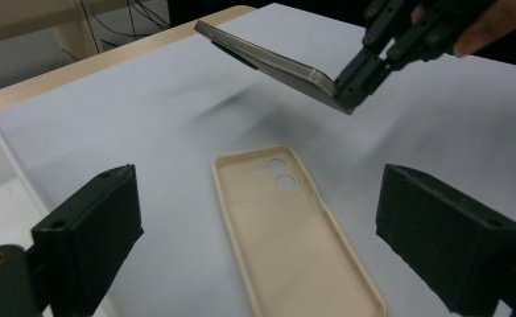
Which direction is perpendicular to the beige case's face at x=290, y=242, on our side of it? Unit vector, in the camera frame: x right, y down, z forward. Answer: (0.06, -0.71, -0.70)
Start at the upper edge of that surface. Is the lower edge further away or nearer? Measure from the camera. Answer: Nearer.
